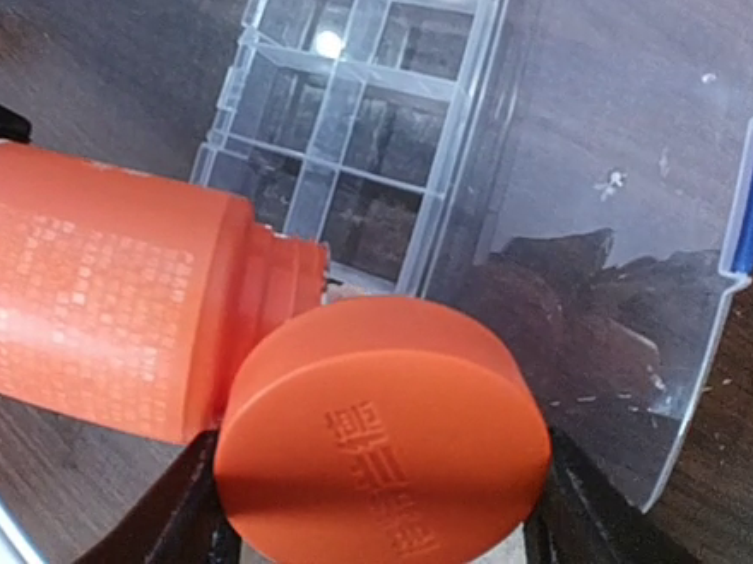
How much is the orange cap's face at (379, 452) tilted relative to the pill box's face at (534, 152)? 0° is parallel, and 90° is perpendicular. 31 degrees.
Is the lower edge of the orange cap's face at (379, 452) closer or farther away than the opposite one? Farther away.
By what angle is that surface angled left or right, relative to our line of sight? 5 degrees right.
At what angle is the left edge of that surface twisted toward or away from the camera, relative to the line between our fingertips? 4 degrees toward.
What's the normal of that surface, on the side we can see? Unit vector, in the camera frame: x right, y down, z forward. x=0.07, y=0.41, z=-0.91
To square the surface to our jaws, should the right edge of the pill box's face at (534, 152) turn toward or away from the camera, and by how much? Turn it 18 degrees away from the camera.
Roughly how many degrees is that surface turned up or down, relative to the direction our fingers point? 34 degrees up.
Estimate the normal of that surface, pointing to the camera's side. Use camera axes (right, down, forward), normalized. x=-0.32, y=0.04, z=-0.95
